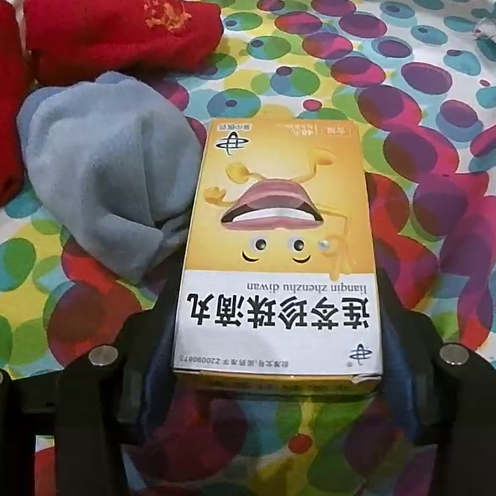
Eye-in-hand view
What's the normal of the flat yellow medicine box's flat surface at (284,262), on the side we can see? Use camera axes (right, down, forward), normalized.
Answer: (-0.07, -0.46, -0.89)
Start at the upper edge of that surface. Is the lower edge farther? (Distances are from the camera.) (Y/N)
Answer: N
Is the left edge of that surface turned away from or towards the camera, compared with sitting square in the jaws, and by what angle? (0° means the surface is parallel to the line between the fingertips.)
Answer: 0 degrees
